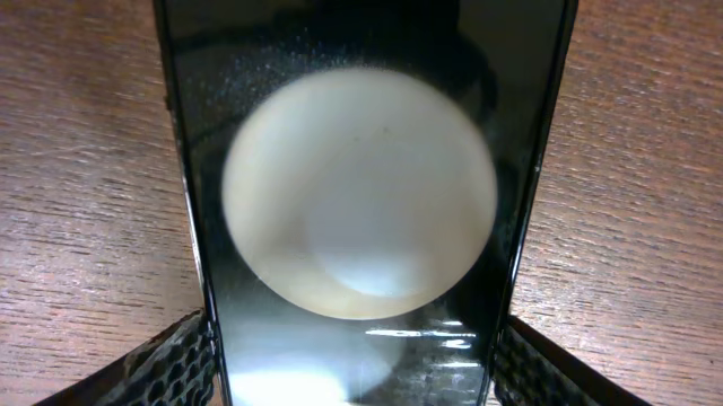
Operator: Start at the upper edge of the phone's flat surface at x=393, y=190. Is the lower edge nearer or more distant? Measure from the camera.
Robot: more distant
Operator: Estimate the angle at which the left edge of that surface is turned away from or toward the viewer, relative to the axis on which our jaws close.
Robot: 4° toward
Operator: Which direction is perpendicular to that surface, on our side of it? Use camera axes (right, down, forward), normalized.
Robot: (0.07, 0.34, -0.94)
